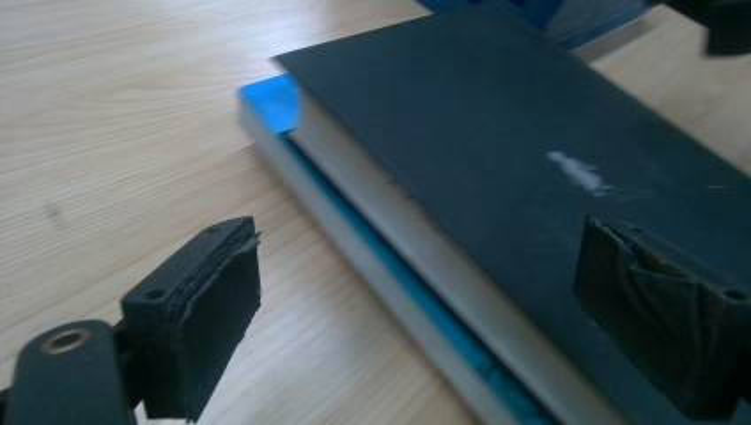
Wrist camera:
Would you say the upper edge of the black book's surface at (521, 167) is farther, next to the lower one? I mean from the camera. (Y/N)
Y
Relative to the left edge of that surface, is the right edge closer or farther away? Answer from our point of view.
farther away
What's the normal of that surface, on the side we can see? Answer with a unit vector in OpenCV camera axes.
(0.19, -0.54, -0.82)
